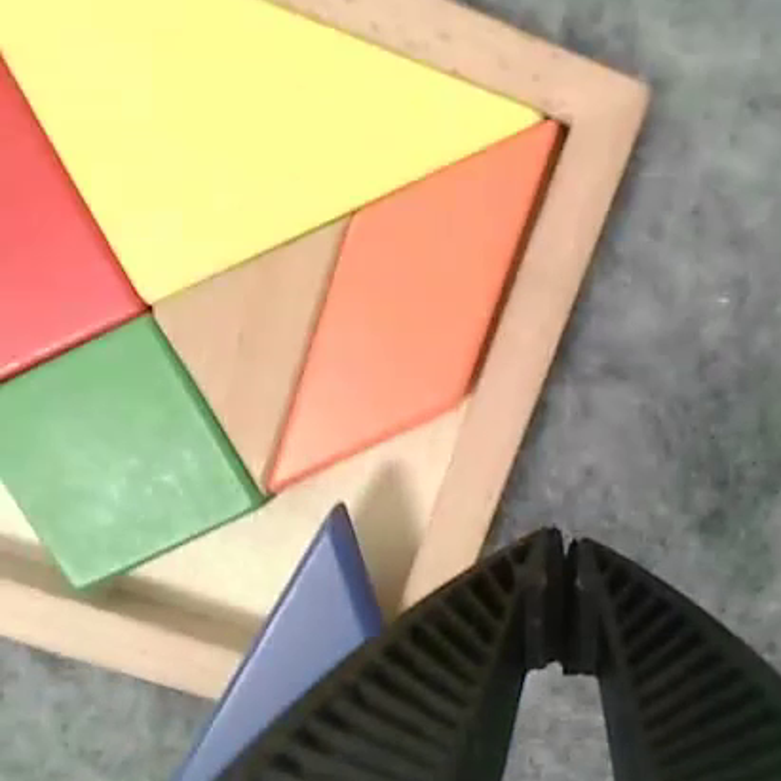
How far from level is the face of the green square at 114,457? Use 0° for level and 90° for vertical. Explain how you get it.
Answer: Normal (right, down, forward): (-0.24, 0.15, -0.96)
Up: (-0.24, 0.18, -0.95)
Result: 2 degrees
